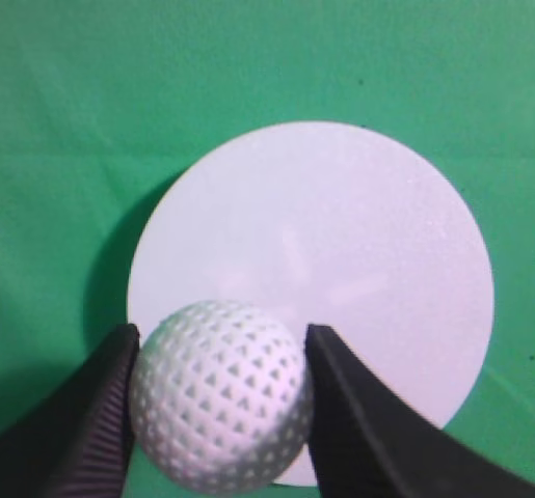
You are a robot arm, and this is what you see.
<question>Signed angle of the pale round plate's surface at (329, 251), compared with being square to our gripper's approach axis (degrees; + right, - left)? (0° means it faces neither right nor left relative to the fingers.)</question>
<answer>-2</answer>
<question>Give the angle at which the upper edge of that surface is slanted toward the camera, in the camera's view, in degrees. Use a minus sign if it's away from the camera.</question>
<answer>4</answer>
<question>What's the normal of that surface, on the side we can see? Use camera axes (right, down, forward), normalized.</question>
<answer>[0.06, 0.06, -1.00]</answer>
